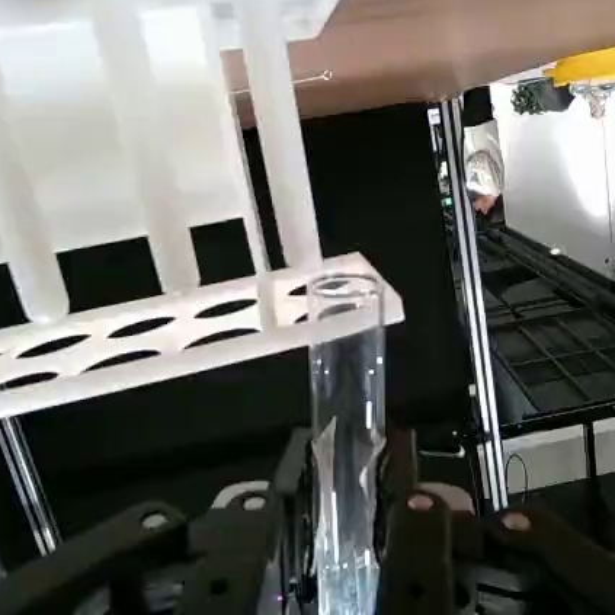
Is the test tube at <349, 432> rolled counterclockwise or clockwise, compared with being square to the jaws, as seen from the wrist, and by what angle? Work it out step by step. Ends: upper <358, 275>; lower <339, 614>
Axis, lower to upper (right, down, forward): (0.04, -0.98, -0.18)
Fingers: (0.15, -0.18, 0.97)
Result: clockwise by 4 degrees
